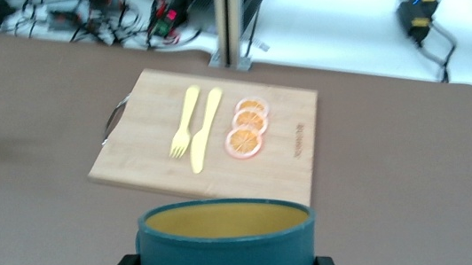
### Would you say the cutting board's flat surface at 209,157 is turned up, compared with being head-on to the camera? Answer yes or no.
yes

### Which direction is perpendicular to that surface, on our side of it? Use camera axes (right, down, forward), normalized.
[-0.02, -0.63, -0.78]

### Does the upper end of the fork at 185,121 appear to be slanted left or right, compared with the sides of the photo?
right

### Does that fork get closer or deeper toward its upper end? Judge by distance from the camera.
deeper

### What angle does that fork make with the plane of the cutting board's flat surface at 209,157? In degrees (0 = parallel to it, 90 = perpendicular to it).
0 degrees

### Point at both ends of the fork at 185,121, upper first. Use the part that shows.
194,84 and 176,158

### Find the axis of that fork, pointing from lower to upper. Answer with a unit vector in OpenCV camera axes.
[0.09, -0.78, 0.62]

